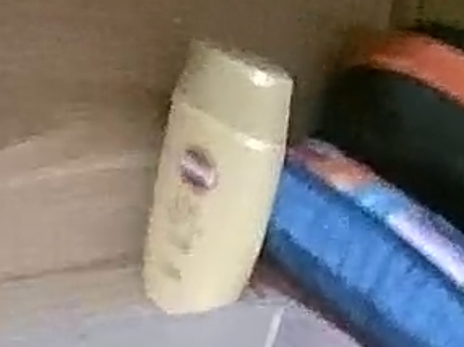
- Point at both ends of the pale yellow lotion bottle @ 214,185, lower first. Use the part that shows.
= 181,318 and 239,52
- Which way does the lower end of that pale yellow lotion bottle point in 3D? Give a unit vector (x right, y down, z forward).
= [-0.27, 0.91, 0.31]
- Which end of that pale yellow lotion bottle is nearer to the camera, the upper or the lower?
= the upper end
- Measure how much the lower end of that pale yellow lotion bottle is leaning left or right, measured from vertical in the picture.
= 12° left
